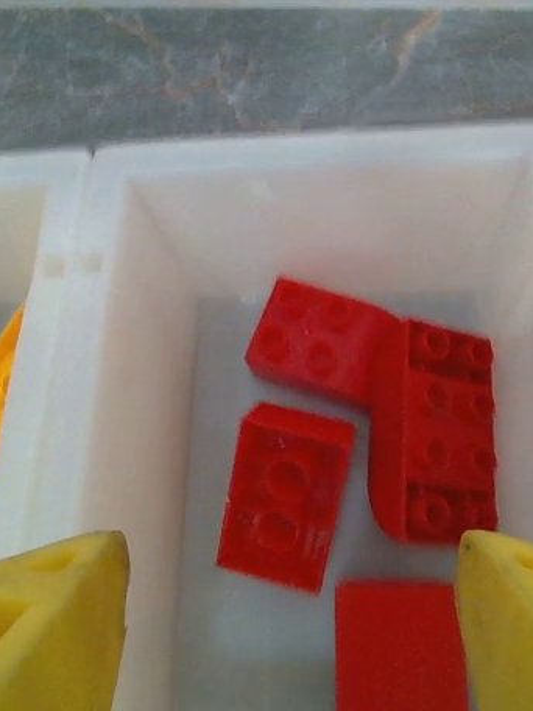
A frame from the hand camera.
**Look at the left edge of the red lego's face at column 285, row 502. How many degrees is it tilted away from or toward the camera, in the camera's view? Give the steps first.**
Normal (right, down, forward): (-0.13, -0.26, -0.96)
Result: 6 deg away.

